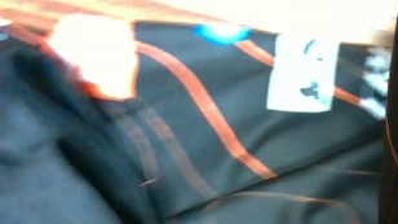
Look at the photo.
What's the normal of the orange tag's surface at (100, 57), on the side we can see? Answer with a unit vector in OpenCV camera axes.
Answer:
(-0.38, 0.07, -0.92)
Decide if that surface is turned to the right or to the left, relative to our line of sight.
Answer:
left
